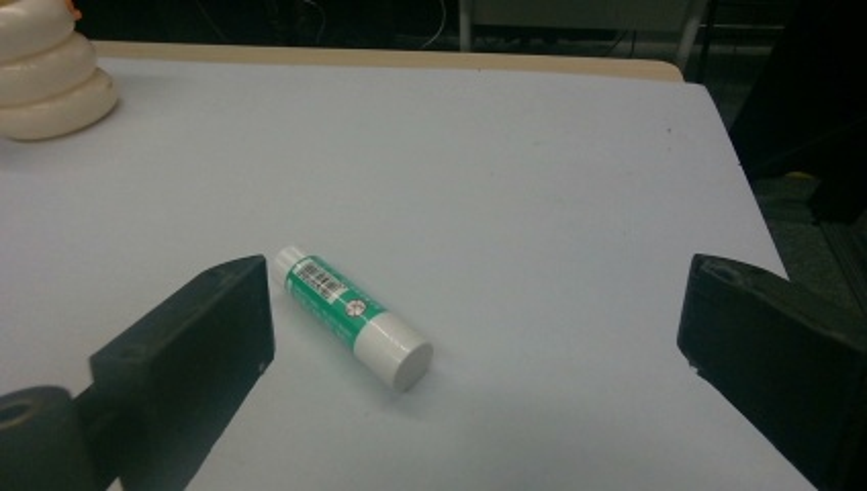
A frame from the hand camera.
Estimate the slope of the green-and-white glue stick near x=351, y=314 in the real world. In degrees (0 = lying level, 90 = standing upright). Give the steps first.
Ends: right x=423, y=374; left x=278, y=253
Axis, left to right (right, down, forward): [0.74, 0.47, -0.49]
Up: [-0.07, -0.70, -0.71]
Result: 2°
